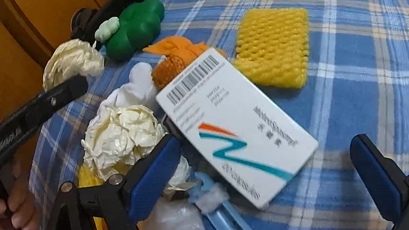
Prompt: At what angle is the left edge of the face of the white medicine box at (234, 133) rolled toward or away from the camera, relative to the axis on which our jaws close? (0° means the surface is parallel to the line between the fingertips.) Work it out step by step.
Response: Normal (right, down, forward): (-0.23, -0.25, -0.94)
Line between the fingertips: (0.96, 0.03, -0.28)
Result: 2 deg toward the camera

